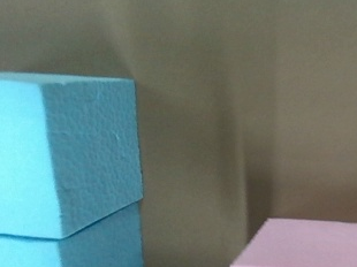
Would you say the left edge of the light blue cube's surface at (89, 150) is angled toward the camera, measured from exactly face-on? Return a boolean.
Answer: True
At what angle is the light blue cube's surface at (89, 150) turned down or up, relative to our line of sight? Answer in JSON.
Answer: {"direction": "down", "degrees": 5}
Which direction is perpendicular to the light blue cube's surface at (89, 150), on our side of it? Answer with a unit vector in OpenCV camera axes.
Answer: x=0.90, y=0.05, z=-0.44
